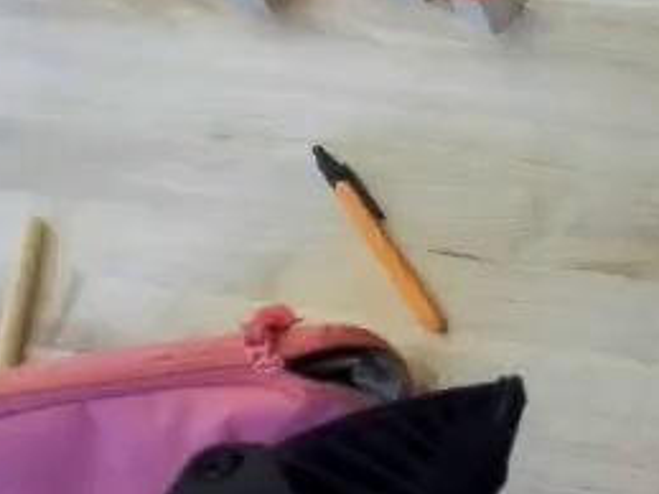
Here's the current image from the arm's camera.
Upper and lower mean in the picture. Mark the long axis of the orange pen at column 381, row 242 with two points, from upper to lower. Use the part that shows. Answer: column 319, row 145 and column 440, row 334
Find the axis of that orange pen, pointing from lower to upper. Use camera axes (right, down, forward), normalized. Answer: (-0.39, -0.70, 0.60)
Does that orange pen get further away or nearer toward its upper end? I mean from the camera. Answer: Further away
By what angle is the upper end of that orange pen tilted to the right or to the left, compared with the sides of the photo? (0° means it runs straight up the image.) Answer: Left by 33°
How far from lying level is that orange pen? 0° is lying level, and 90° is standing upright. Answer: 1°
